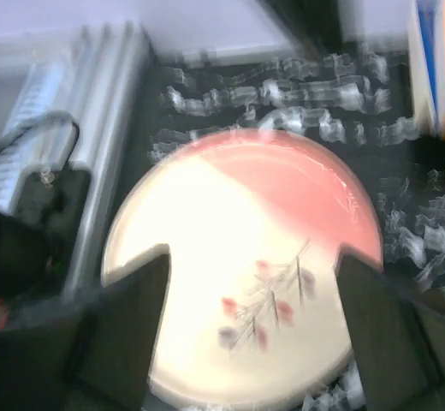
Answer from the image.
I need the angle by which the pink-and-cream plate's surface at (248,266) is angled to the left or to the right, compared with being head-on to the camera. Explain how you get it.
Normal (right, down, forward): x=-0.21, y=-0.43, z=-0.88
Result: left by 8 degrees
